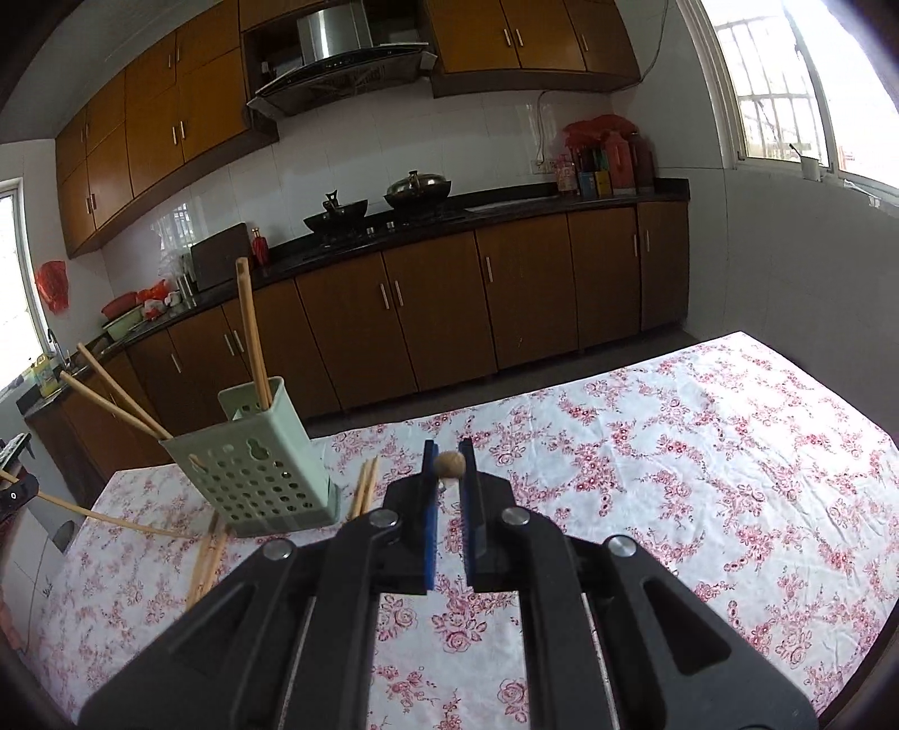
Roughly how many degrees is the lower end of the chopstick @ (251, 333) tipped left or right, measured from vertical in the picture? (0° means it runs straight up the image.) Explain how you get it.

Ends: lower (268, 409); upper (241, 257)
Result: 10 degrees right

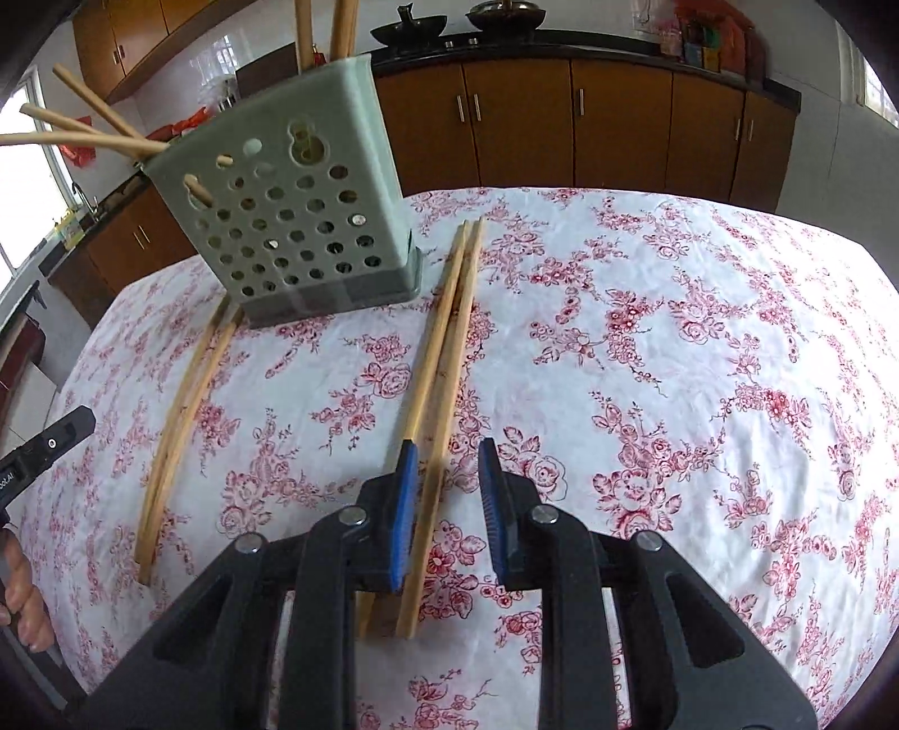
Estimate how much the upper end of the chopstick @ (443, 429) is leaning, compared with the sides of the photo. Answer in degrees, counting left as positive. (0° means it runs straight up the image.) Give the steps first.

Ends: upper (480, 217); lower (404, 637)
Result: -10

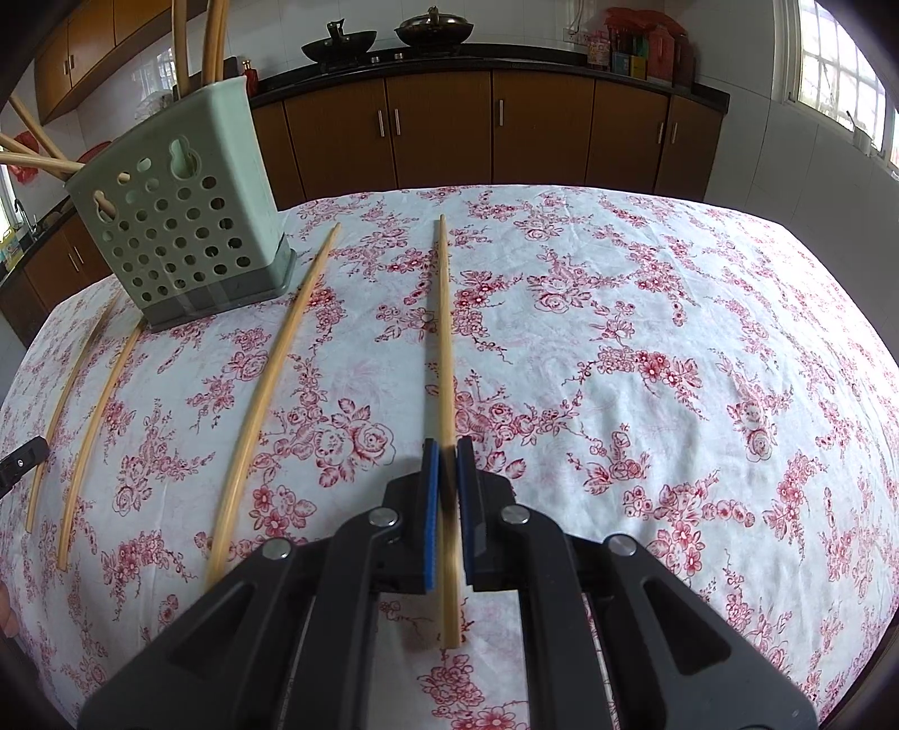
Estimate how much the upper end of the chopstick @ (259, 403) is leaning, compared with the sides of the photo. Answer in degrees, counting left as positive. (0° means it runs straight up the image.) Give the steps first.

Ends: upper (341, 224); lower (213, 591)
Result: -19

